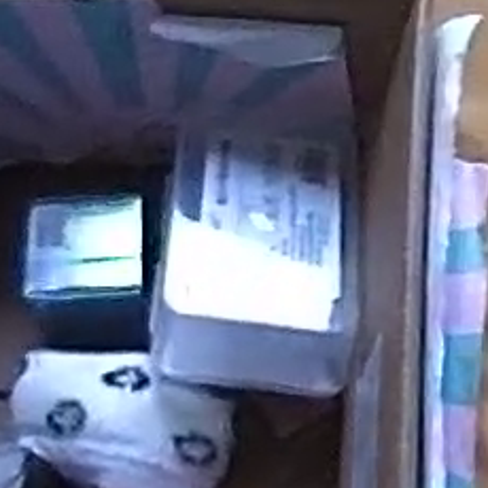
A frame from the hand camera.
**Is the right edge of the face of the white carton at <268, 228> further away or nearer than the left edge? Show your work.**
Normal (right, down, forward): (0.13, -0.64, -0.76)
Result: further away

